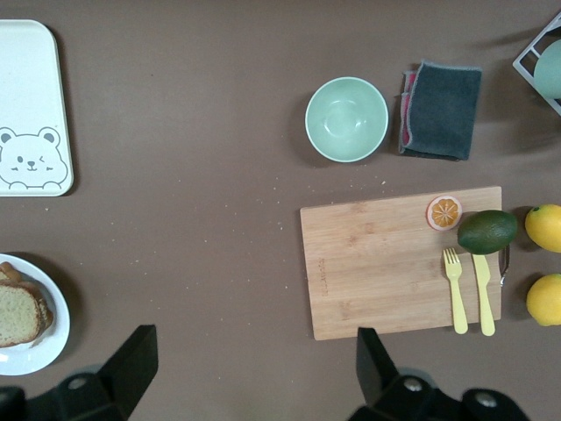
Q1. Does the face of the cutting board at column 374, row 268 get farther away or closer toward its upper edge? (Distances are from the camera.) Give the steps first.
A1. Normal (right, down, forward): [-0.01, 0.17, -0.98]
Result: Closer.

